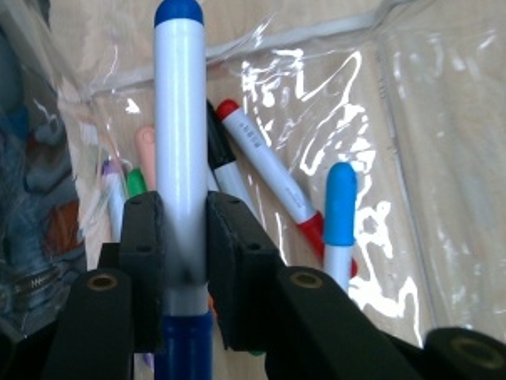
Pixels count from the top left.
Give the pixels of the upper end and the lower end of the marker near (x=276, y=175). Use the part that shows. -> (x=222, y=102) and (x=332, y=254)
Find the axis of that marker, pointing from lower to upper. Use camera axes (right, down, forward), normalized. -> [-0.57, -0.82, -0.10]
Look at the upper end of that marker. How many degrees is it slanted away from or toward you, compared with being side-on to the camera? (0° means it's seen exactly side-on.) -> 6° toward me
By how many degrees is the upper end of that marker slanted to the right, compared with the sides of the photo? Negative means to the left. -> -36
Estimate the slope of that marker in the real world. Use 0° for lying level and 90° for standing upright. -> 0°
